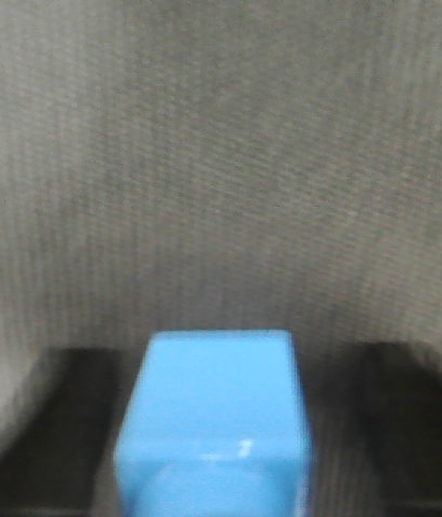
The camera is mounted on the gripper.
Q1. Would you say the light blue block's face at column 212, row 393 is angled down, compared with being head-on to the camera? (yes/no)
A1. no

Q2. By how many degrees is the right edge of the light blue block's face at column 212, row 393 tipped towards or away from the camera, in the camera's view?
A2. towards the camera by 5°

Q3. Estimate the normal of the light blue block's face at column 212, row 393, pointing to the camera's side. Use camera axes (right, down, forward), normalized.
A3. (-0.04, -0.94, -0.34)

